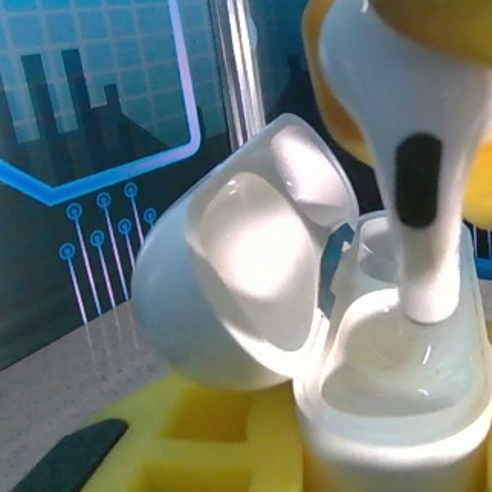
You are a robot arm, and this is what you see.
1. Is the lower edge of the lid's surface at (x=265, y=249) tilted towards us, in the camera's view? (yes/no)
Yes
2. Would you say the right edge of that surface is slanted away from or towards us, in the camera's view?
Away from us
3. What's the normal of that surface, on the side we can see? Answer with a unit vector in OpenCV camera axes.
x=0.73, y=-0.46, z=-0.51
